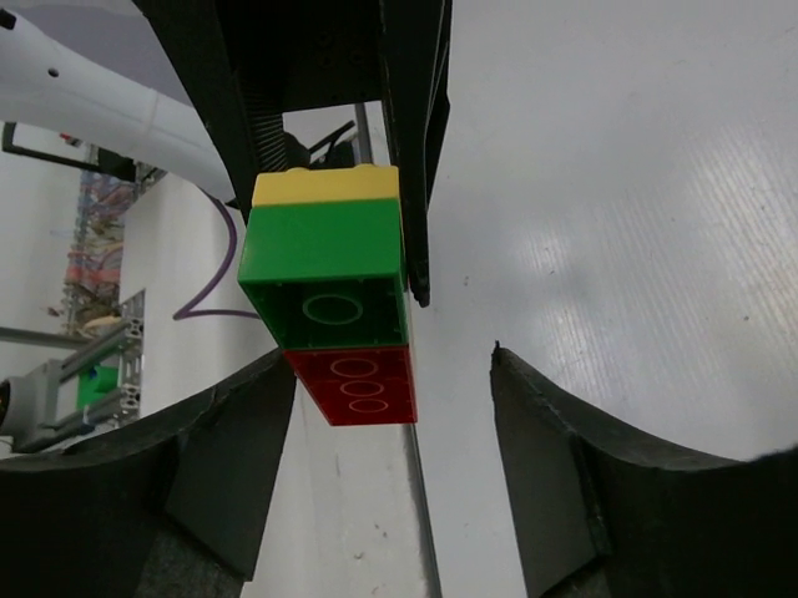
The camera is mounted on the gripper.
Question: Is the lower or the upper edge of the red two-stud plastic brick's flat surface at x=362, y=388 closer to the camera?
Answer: Upper

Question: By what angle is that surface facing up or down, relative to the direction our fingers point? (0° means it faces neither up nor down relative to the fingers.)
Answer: 9° down

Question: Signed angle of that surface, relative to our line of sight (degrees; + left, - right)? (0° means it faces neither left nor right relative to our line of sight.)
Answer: -3

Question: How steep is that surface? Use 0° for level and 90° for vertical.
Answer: 80°

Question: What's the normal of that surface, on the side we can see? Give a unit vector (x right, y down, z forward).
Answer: x=0.05, y=0.86, z=-0.52

